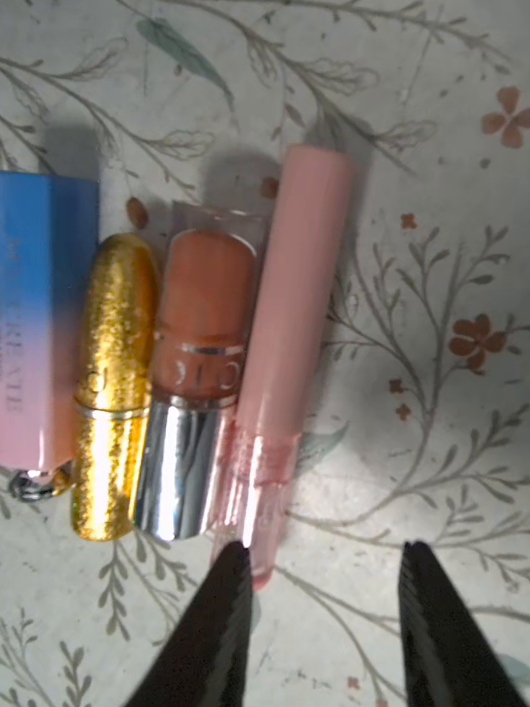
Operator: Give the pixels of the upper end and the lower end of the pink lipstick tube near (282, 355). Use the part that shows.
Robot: (324, 149) and (235, 584)
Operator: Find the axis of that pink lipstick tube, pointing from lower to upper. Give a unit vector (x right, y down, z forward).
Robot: x=0.19, y=-0.94, z=-0.28
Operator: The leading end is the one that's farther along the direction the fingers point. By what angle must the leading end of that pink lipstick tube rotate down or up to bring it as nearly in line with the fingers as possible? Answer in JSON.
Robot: {"turn": "down", "degrees": 72}
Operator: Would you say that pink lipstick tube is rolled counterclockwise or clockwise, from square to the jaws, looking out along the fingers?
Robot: clockwise
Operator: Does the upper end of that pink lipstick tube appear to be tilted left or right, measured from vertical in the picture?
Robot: right
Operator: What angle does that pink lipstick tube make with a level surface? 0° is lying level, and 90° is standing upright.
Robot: 1°
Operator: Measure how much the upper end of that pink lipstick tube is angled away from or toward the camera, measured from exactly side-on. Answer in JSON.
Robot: {"direction": "toward", "degrees": 19}
